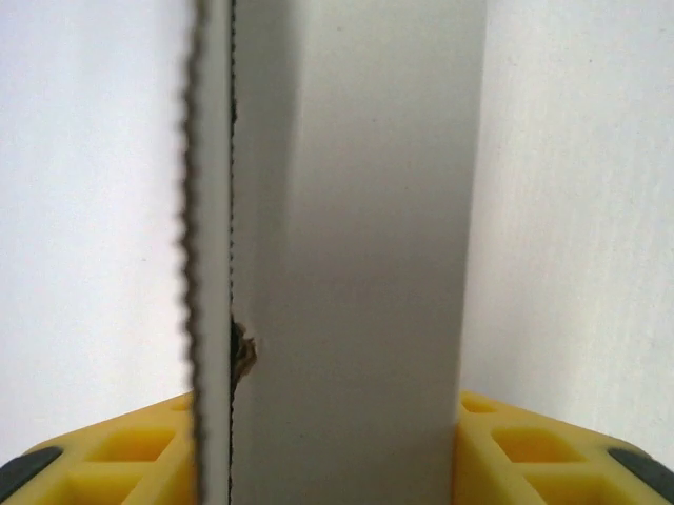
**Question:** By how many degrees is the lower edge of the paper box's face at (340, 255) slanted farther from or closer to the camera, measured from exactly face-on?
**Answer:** 5° farther from the camera

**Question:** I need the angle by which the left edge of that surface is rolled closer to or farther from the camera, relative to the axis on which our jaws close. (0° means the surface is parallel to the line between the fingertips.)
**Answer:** 4° closer to the camera

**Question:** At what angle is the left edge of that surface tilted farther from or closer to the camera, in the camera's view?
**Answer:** 4° closer to the camera

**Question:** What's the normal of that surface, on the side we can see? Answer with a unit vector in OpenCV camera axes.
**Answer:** (0.05, 0.07, -1.00)

